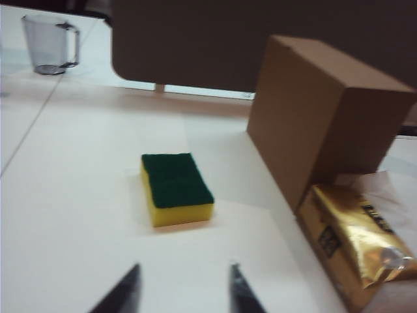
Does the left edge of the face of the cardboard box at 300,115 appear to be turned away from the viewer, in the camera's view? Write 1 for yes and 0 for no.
1
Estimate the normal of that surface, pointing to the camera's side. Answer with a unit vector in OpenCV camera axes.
[-0.98, -0.04, -0.22]
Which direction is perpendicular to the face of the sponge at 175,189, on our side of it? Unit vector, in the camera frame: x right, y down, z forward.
[0.17, -0.83, -0.53]
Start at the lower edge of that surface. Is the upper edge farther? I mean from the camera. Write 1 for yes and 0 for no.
1
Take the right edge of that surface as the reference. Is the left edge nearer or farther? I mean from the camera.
nearer
